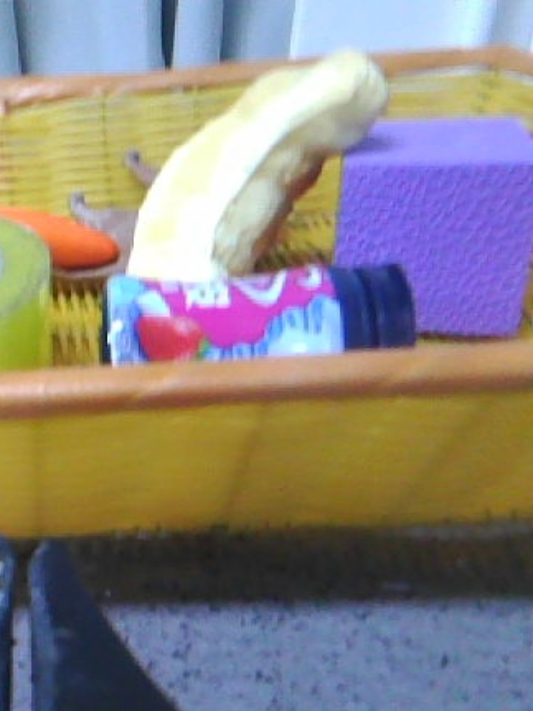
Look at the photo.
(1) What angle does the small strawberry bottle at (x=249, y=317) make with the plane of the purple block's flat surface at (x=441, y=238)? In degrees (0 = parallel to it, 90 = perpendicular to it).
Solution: 14 degrees
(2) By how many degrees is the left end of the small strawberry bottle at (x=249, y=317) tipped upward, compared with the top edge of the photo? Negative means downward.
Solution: -4
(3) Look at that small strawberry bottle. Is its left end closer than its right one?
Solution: yes
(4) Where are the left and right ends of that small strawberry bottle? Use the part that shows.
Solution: (x=102, y=328) and (x=414, y=304)
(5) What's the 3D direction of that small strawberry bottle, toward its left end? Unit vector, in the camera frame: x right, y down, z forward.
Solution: [-0.98, 0.07, -0.16]
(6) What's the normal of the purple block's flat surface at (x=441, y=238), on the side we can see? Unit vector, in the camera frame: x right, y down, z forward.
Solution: [-0.07, 0.46, -0.89]
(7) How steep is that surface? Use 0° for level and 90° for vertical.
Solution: 87 degrees
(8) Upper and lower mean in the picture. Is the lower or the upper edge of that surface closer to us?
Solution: upper
